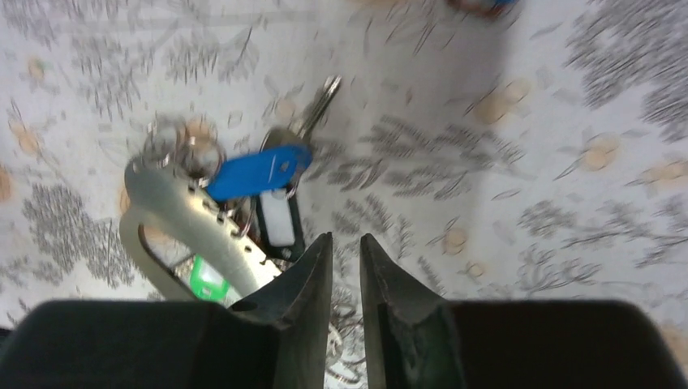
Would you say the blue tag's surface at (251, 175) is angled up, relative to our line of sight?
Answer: Yes.
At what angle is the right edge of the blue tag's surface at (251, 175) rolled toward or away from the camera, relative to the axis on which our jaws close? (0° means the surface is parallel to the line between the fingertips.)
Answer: Toward the camera by 20 degrees.
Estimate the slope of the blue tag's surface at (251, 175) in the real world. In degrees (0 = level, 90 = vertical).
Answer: 31 degrees.
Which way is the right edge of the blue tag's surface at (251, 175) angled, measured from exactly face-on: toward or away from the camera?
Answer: Toward the camera.
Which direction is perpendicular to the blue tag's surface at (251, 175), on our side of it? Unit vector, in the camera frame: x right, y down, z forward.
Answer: x=-0.35, y=-0.19, z=-0.92
